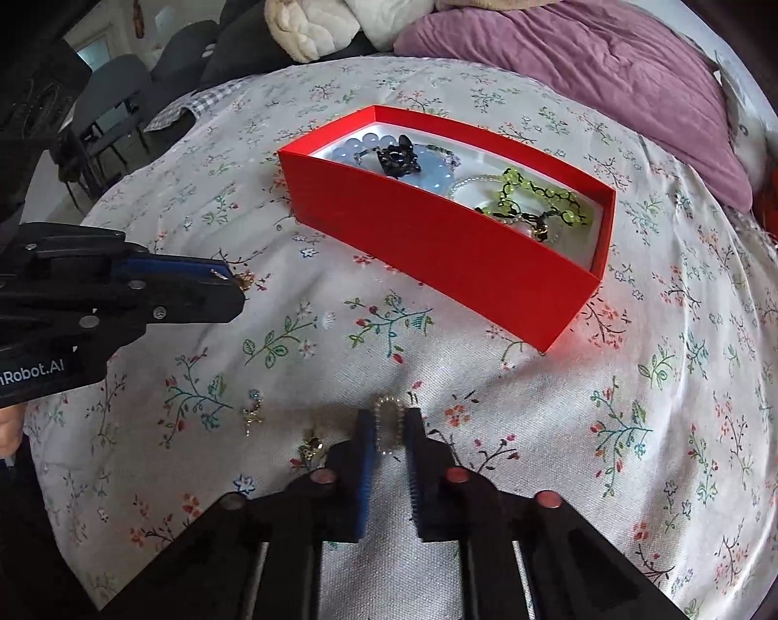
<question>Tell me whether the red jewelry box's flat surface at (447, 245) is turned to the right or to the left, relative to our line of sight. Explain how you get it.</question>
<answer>Normal (right, down, forward): (-0.60, 0.65, -0.47)
Result: Left.</answer>
